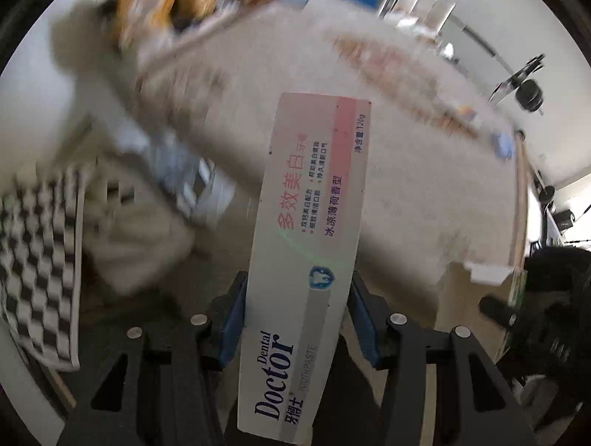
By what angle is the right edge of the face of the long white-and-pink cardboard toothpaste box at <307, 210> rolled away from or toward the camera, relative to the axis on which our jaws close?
Toward by 9 degrees
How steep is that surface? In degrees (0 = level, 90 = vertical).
21 degrees
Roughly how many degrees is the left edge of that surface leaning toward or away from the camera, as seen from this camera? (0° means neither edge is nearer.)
Away by 6 degrees
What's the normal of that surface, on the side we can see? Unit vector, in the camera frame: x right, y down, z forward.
[-0.16, 0.00, -0.99]
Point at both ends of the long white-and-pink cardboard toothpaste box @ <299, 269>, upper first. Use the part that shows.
<322, 93> and <272, 440>
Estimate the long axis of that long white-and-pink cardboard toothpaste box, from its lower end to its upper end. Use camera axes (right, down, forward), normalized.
[0.14, -0.99, 0.01]
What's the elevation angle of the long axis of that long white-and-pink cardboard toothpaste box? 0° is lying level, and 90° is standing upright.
13 degrees
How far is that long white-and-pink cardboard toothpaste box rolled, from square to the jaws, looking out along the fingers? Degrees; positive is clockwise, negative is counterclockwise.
8
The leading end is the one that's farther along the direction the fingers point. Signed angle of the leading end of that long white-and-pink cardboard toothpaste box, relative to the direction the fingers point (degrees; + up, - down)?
72
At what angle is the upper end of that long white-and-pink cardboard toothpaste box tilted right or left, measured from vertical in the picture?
Right by 8 degrees
